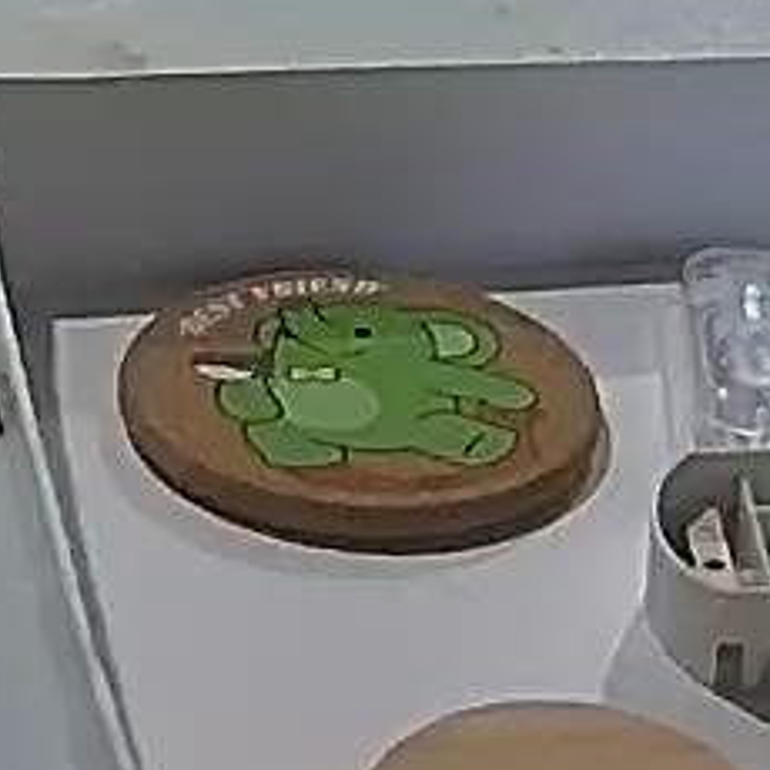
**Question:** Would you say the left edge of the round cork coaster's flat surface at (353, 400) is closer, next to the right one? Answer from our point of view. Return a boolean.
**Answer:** True

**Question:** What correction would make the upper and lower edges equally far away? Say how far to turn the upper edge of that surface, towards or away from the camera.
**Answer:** Turn it towards the camera by 59°

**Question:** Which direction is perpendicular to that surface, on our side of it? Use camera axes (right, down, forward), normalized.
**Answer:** x=0.09, y=-0.86, z=-0.50

